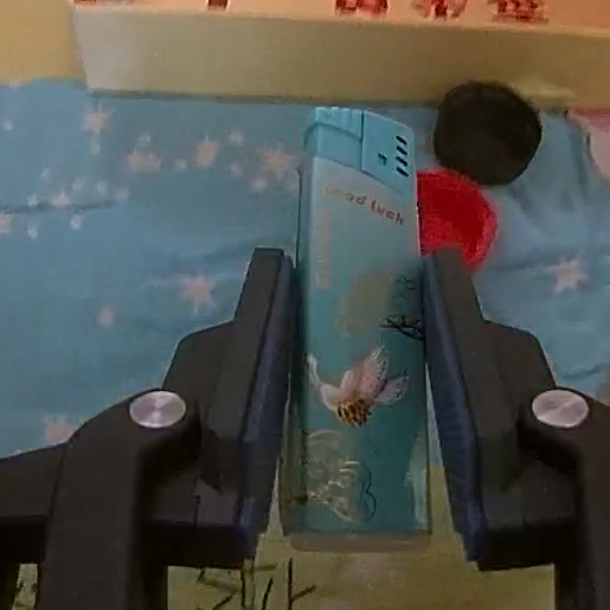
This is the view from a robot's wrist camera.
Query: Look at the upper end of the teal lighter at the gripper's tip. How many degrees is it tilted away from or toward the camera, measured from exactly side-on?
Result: 23° away
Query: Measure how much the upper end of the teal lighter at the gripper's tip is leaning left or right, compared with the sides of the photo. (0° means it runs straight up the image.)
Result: 1° left
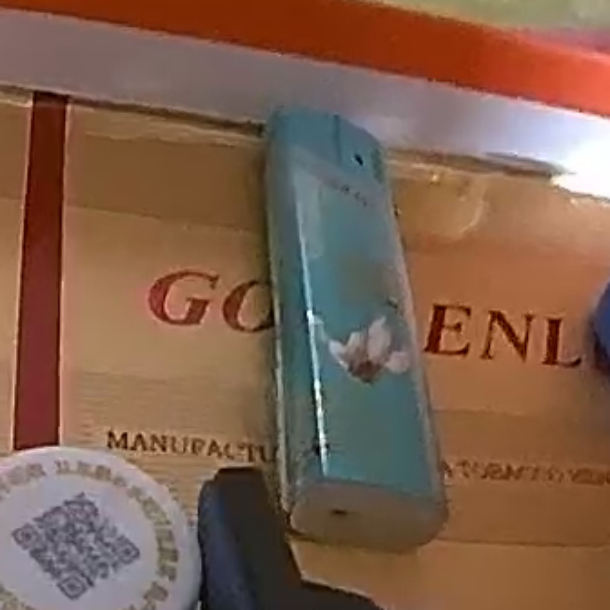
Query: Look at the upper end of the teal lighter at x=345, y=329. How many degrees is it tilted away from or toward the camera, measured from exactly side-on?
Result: 43° away
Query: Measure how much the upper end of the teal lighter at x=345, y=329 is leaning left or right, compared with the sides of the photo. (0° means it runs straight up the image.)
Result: 5° left
